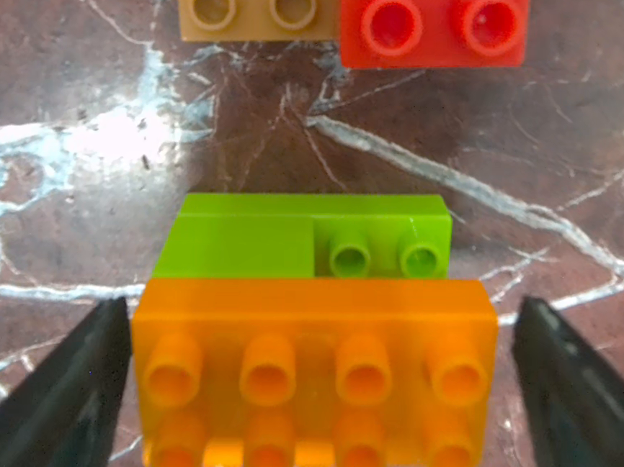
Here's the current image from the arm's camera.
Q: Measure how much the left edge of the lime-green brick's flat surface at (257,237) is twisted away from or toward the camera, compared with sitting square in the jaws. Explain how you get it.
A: Normal (right, down, forward): x=-0.01, y=-0.78, z=-0.63
Line between the fingertips: x=1.00, y=0.01, z=-0.02
Result: 1° away
